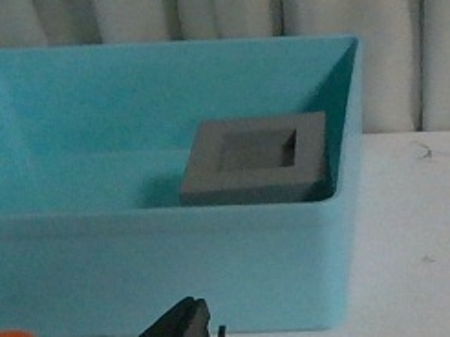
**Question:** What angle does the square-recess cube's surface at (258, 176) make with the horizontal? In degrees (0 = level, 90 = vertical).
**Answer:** 1 degree

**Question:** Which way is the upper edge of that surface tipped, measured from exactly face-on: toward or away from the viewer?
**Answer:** away from the viewer

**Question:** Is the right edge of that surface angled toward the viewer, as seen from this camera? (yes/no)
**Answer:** yes

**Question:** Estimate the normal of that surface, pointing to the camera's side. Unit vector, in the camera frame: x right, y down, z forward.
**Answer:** [-0.15, -0.83, -0.54]

